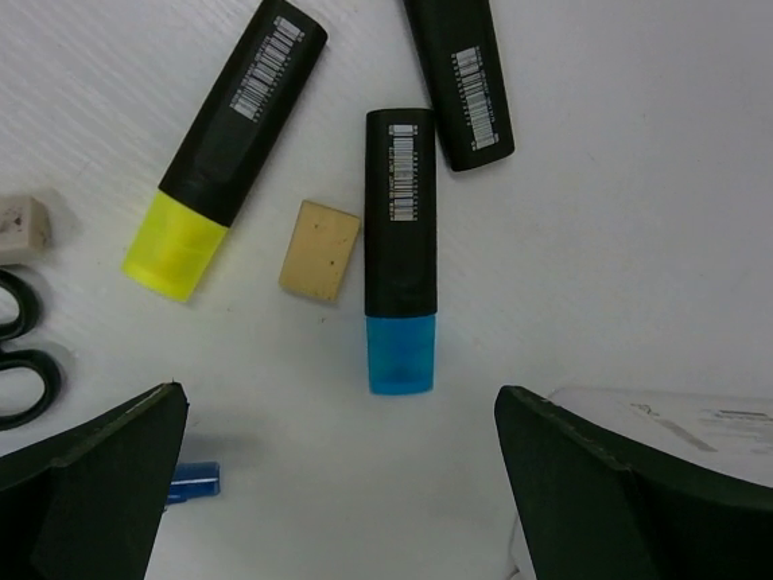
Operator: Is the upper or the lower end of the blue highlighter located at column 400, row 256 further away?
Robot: Lower
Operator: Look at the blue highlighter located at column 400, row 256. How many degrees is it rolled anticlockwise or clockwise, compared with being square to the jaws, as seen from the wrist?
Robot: 2° anticlockwise
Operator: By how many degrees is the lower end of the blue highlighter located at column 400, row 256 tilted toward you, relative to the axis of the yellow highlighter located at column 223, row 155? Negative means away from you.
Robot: -8
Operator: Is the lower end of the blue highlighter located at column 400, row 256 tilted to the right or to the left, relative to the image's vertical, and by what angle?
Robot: 0°
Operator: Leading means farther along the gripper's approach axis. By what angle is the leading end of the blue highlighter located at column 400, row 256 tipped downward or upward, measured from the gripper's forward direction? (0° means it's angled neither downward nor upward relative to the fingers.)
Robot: 56° up
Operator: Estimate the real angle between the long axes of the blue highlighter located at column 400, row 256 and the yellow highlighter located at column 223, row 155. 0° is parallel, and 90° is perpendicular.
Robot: 33°
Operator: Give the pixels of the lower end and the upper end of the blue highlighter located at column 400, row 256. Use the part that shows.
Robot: column 401, row 395 and column 399, row 109
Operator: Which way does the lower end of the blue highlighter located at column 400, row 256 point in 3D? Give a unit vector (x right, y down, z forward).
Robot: (0.02, 0.98, 0.20)
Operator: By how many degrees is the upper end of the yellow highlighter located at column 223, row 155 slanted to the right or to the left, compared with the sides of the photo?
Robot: 28° right
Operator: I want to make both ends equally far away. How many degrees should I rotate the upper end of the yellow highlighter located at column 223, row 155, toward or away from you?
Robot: Turn it 1° away from me
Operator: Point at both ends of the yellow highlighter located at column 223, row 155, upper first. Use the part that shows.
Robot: column 301, row 11 and column 152, row 289
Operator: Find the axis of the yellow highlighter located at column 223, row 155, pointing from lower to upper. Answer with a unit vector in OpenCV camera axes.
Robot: (0.52, -0.85, -0.08)
